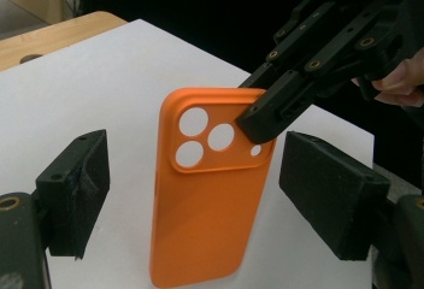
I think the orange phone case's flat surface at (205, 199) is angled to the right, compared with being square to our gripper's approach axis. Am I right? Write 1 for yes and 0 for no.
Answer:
1
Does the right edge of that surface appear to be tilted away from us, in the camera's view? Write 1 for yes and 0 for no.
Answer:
1
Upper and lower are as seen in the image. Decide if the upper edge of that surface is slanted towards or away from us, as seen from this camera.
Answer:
Towards.
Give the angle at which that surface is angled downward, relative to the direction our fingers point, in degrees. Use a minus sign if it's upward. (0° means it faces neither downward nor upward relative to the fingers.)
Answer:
10
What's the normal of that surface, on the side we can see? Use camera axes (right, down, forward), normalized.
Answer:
x=0.39, y=0.44, z=-0.81
